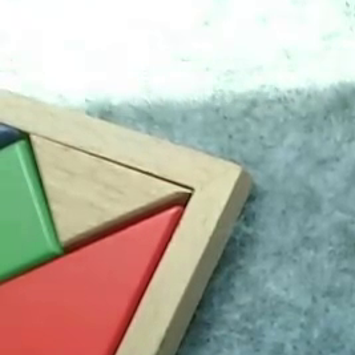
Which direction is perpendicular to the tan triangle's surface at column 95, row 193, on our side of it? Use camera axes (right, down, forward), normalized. [-0.42, -0.39, -0.82]
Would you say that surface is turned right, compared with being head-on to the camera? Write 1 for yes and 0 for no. 0
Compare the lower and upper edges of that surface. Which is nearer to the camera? The lower edge
